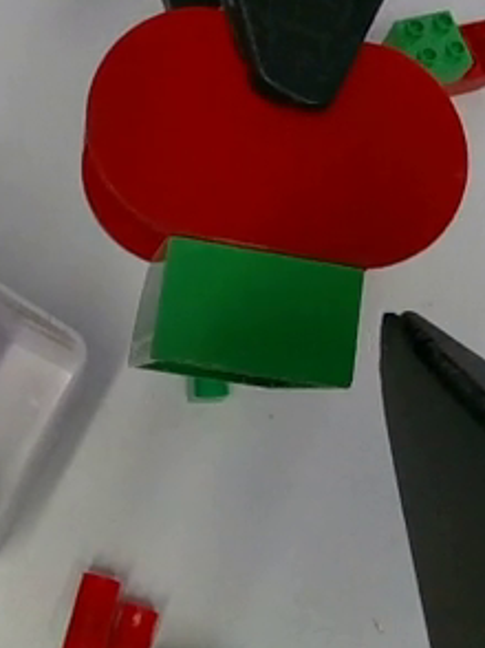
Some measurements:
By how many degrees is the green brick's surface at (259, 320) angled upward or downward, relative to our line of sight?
2 degrees down
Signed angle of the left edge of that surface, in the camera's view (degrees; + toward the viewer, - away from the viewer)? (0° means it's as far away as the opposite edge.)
11
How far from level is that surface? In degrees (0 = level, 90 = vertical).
16 degrees
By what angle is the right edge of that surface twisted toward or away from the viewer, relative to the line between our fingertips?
8 degrees away
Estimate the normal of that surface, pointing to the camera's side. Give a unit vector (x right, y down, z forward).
x=0.17, y=0.05, z=-0.98
